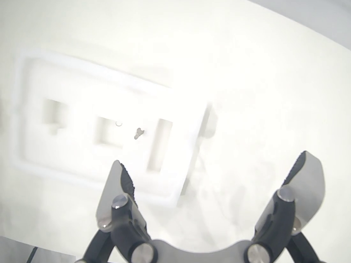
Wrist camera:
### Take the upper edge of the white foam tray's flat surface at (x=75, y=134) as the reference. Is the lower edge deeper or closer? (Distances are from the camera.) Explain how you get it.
Normal (right, down, forward): (-0.09, 0.09, -0.99)
Result: Deeper

